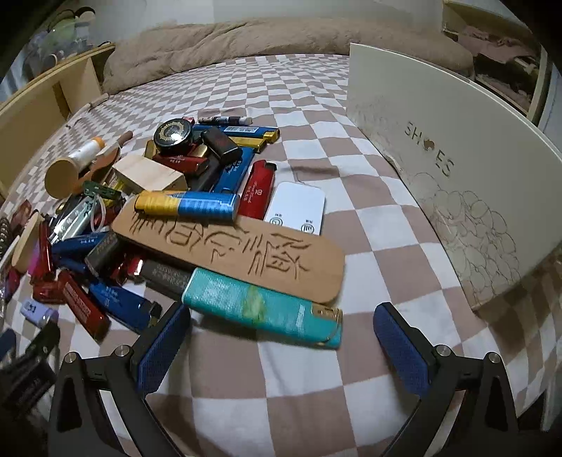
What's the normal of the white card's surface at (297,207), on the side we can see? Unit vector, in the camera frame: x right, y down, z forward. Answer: (0.02, -0.61, -0.79)
